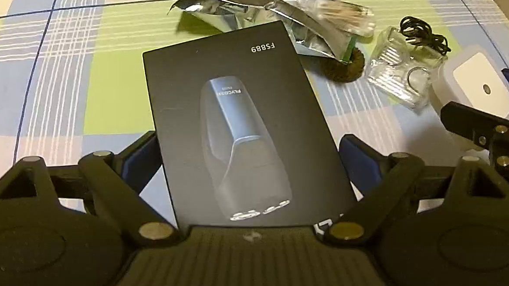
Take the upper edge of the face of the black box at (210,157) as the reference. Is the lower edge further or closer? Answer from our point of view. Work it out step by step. Normal (right, down, forward): [0.03, -0.26, -0.96]
Result: Closer.
